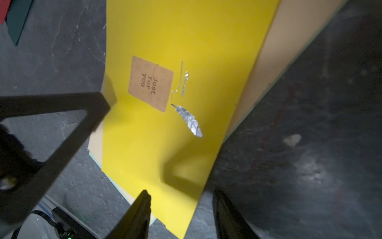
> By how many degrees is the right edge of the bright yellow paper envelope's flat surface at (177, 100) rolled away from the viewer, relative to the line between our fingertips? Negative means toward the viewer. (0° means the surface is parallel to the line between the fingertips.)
-26
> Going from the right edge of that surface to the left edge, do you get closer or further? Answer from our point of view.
further
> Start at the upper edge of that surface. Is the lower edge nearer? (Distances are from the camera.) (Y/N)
N
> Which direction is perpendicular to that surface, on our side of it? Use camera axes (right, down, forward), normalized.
x=-0.40, y=0.25, z=-0.88
